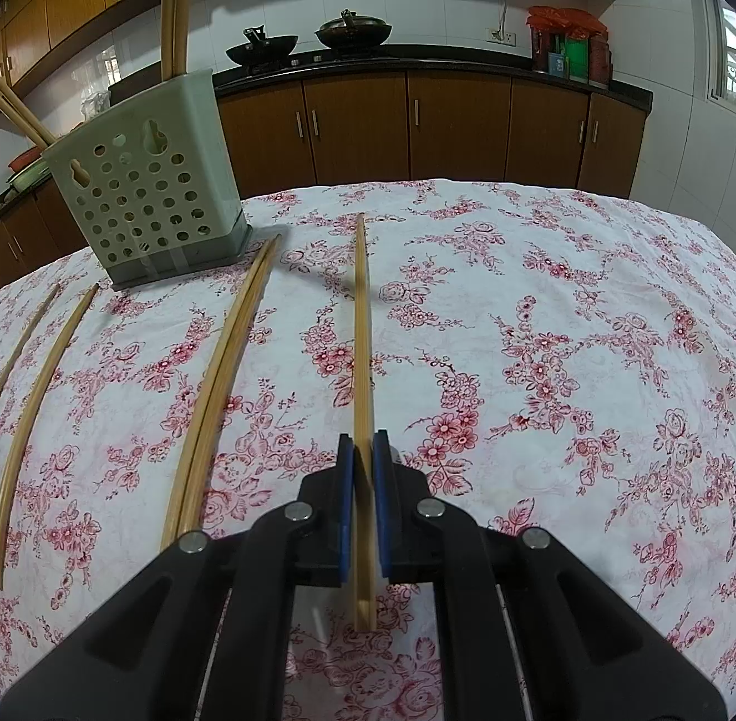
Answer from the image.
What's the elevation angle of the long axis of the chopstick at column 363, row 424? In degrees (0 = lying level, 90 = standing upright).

0°.

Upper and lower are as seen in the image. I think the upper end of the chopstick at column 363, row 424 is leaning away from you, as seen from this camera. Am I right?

Yep.

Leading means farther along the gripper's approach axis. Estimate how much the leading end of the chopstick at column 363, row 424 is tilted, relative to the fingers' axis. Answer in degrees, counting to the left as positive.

0

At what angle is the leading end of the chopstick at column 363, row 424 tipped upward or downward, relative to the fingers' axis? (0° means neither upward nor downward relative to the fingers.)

35° upward.

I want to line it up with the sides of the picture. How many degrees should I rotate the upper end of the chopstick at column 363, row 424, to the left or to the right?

Turn it 1° to the right.

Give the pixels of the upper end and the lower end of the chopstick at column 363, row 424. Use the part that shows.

column 361, row 213 and column 365, row 631

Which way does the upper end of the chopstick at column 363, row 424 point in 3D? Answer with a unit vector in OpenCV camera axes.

(-0.02, -0.76, 0.65)

